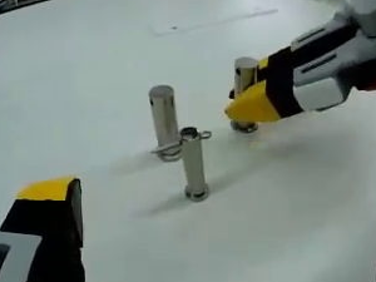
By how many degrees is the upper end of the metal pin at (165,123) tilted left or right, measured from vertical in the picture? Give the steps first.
Ends: upper (160,85); lower (171,160)
Result: 9° left.

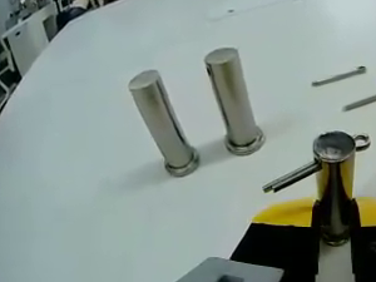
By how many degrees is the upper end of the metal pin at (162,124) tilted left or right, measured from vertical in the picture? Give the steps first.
Ends: upper (140,73); lower (189,173)
Result: 26° left.

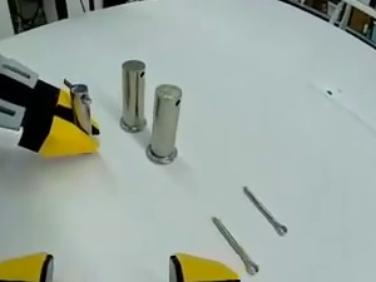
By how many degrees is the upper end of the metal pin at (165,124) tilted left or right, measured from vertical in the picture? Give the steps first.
Ends: upper (169,84); lower (159,163)
Result: 8° right.

